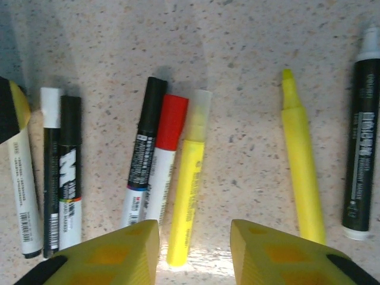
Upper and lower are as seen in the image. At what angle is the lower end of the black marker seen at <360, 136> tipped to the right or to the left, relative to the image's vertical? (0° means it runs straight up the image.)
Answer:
to the left by 3 deg
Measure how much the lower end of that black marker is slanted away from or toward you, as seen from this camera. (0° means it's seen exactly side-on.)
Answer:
0 deg
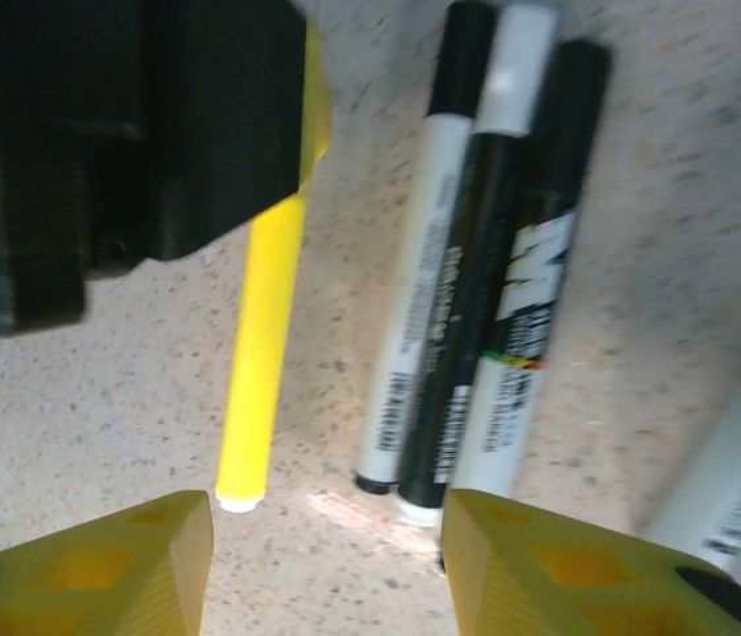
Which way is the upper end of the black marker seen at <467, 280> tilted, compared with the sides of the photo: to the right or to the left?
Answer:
to the right
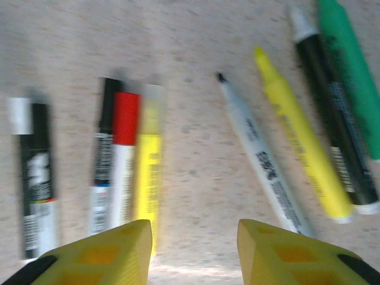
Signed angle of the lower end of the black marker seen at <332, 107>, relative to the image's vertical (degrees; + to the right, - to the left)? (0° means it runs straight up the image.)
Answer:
20
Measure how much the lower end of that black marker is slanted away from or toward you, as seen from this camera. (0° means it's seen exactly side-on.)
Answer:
0 deg
